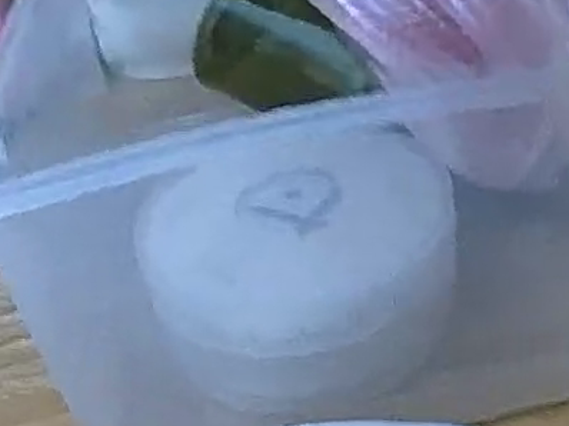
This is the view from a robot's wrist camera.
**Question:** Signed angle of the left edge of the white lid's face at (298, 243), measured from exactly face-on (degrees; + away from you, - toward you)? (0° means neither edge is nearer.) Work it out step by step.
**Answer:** Normal (right, down, forward): x=0.15, y=0.60, z=-0.78
Result: -12

